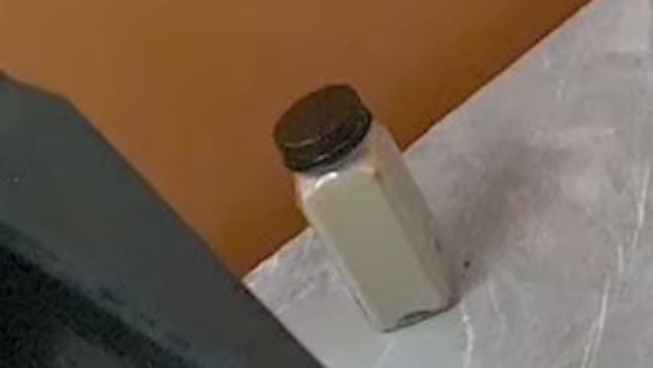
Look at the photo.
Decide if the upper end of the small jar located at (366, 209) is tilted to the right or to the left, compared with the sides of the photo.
Left.
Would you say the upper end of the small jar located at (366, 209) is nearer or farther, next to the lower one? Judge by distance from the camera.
Nearer.
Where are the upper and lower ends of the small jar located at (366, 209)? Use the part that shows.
(307, 95) and (422, 321)
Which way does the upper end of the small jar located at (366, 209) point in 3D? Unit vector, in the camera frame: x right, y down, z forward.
(-0.42, -0.78, -0.46)
